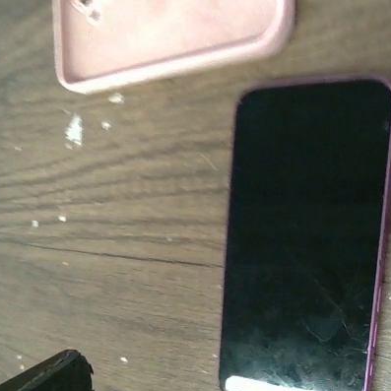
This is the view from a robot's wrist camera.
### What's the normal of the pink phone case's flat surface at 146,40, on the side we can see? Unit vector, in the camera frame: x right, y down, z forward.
(-0.64, -0.01, -0.77)

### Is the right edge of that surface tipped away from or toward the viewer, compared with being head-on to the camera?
toward

